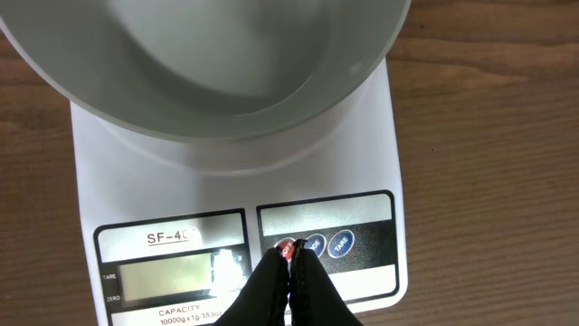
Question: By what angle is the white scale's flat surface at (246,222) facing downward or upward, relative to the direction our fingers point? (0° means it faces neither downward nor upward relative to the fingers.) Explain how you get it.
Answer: Normal (right, down, forward): [0.11, 0.04, -0.99]
Fingers: [0.01, -0.44, 0.90]
Result: up by 24°

